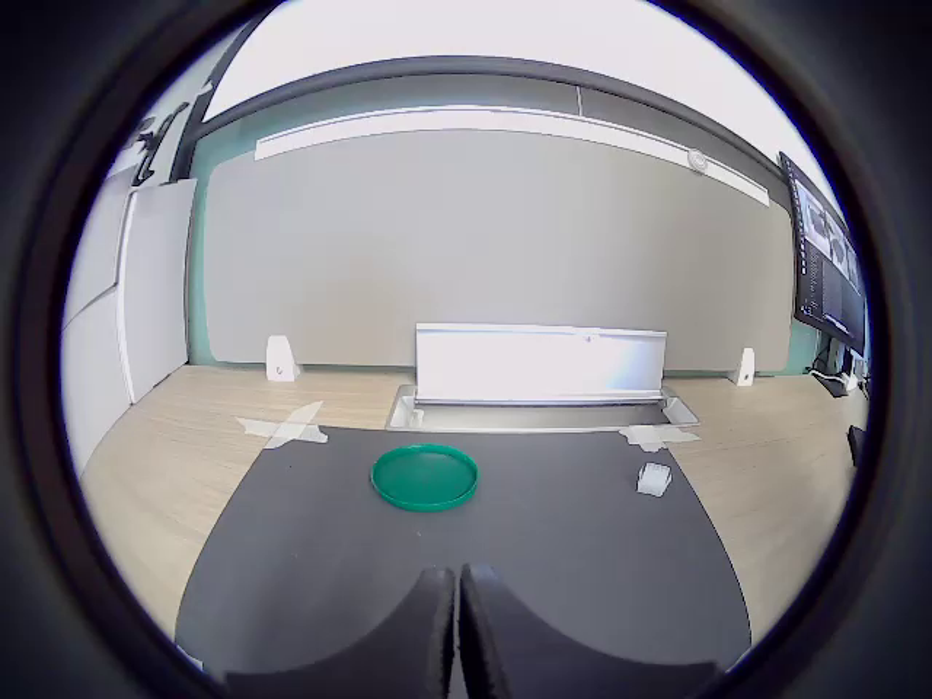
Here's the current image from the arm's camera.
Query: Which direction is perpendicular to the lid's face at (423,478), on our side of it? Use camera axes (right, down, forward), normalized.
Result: (0.01, -0.94, -0.35)
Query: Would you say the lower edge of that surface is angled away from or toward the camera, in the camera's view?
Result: toward the camera
